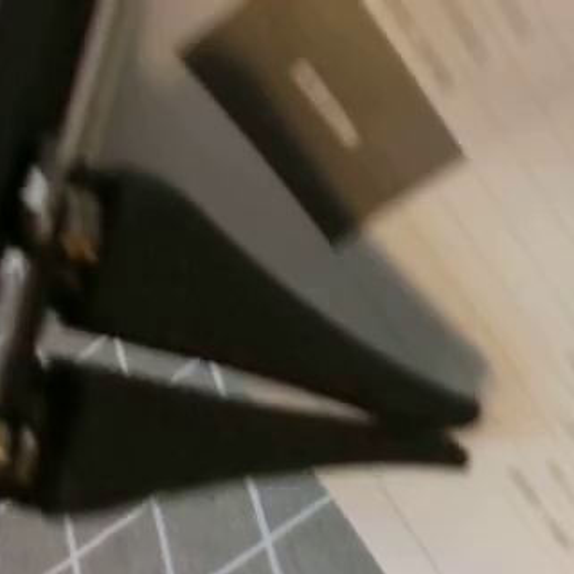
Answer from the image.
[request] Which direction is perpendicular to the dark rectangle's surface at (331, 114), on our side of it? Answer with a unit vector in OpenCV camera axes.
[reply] [0.03, 0.27, -0.96]
